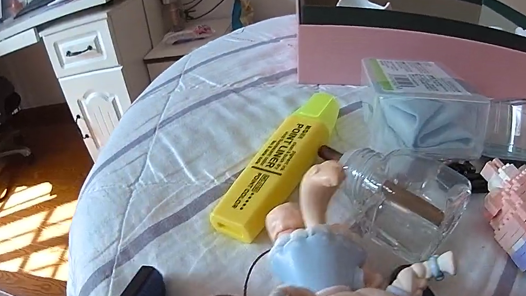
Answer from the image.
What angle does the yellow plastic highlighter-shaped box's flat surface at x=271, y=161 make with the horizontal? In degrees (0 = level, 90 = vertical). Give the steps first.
Normal (right, down, forward): (-0.12, -0.77, -0.63)
Up: (-0.07, -0.79, -0.61)
Result: 3°
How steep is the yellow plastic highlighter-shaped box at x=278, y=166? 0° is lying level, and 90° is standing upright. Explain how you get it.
Ends: upper x=332, y=95; lower x=223, y=237
Axis, lower to upper (right, down, forward): (0.51, -0.59, 0.63)
Up: (-0.07, -0.79, -0.61)
Result: 3°
